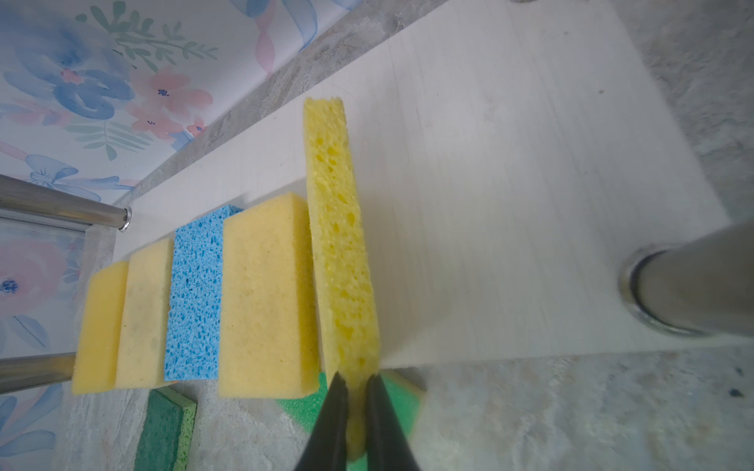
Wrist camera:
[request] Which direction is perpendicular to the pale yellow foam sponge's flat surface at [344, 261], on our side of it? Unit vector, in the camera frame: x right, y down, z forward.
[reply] (0.30, -0.29, -0.91)
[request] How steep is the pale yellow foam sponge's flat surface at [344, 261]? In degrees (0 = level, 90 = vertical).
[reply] 43 degrees
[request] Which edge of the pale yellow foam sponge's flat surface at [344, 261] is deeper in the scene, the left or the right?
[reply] The right edge
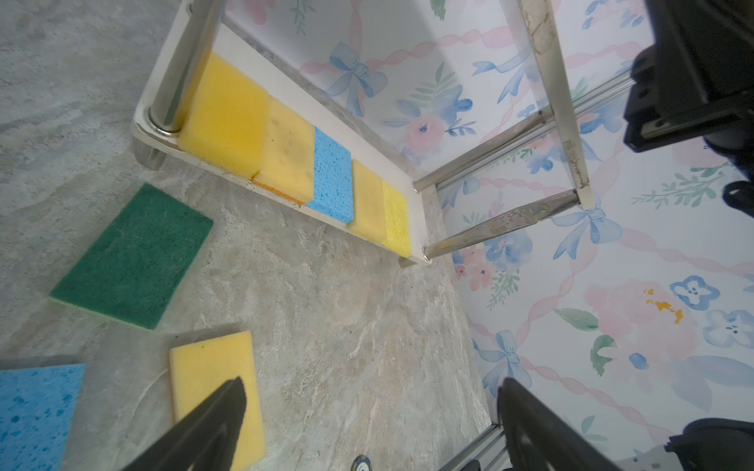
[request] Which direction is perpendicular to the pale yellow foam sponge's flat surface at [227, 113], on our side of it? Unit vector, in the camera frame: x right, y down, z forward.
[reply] (0.77, -0.33, -0.54)
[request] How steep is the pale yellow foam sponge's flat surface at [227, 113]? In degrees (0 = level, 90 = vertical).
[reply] 2 degrees
